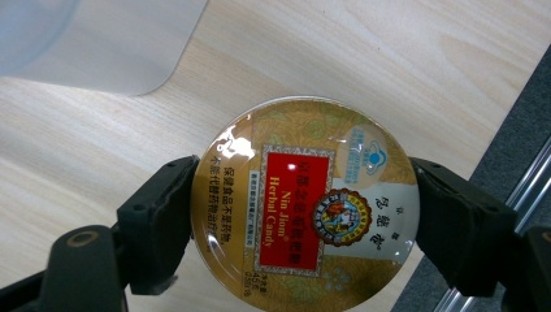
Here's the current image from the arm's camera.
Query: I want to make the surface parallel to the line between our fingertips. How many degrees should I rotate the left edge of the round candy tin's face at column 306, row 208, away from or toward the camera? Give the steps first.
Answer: Normal (right, down, forward): x=-0.02, y=0.14, z=-0.99
Line between the fingertips: x=1.00, y=0.01, z=0.01
Result: turn it toward the camera by 2 degrees
